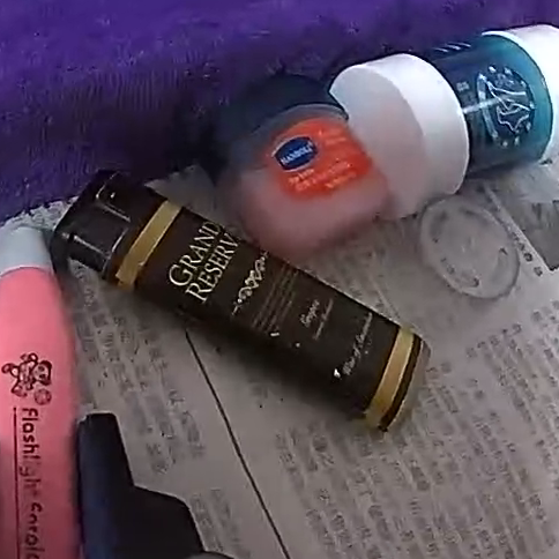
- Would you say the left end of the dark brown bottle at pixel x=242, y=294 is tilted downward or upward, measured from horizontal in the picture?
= up
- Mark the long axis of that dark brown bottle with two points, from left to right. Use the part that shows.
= x=71, y=197 and x=410, y=393
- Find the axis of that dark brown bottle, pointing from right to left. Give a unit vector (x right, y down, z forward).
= x=-0.87, y=-0.49, z=-0.02
